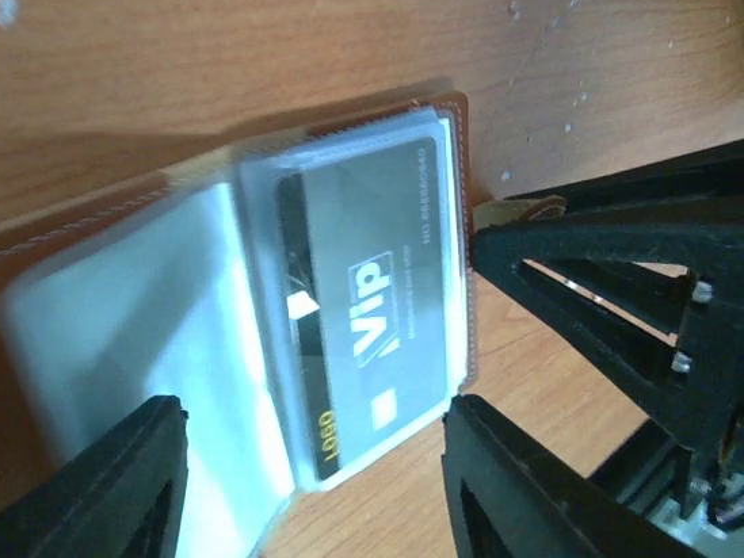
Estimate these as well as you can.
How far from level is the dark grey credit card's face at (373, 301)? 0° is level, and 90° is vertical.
2°.

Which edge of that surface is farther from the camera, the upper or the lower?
Lower.

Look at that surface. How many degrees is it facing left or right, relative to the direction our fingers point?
Right by 34°.

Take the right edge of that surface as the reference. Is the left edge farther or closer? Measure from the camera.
Closer.

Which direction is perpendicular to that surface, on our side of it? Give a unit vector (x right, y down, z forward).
x=0.64, y=0.25, z=-0.73

